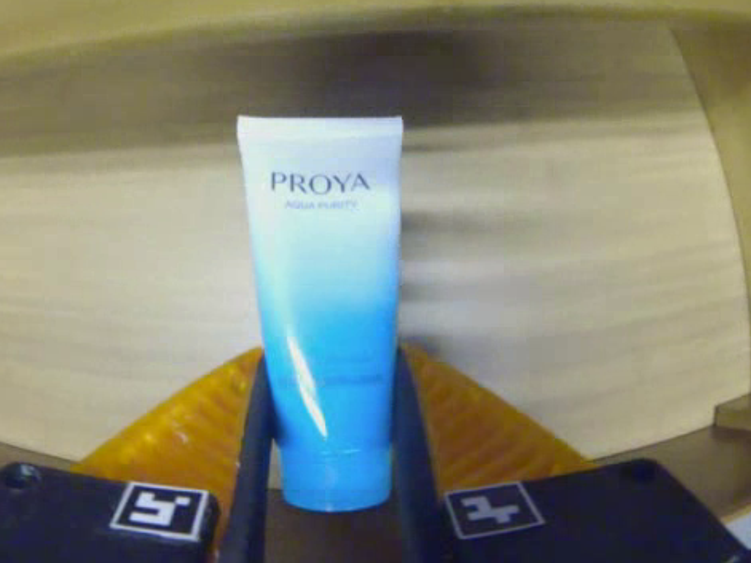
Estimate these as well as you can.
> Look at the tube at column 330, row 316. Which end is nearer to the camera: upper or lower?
the upper end
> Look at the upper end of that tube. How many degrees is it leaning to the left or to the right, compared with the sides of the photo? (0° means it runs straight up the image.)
to the left by 2 degrees
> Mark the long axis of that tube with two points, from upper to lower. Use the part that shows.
column 323, row 115 and column 338, row 511
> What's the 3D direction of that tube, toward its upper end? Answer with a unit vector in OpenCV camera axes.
x=-0.01, y=-0.95, z=-0.32
